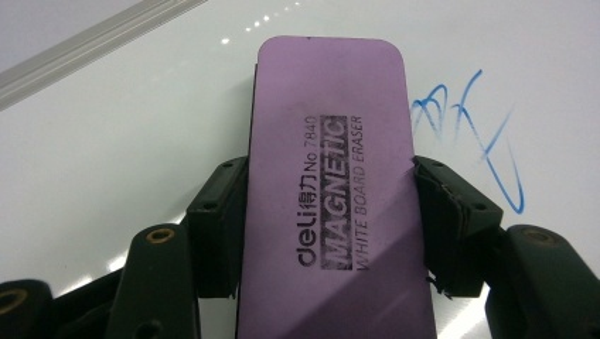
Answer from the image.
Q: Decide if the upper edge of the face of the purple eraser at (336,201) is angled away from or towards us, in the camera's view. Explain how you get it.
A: Normal (right, down, forward): [0.02, -0.31, -0.95]
Result: away
